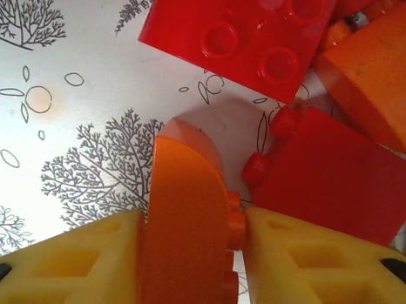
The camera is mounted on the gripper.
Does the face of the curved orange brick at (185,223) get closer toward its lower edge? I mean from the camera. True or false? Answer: False.
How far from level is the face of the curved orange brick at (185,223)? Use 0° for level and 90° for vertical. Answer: 1°.
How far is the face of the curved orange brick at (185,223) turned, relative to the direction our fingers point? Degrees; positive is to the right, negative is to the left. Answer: -3
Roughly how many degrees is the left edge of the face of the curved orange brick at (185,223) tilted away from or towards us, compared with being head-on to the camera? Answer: Away by 3°.
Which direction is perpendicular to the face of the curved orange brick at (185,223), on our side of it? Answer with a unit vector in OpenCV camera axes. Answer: x=0.00, y=0.22, z=-0.97
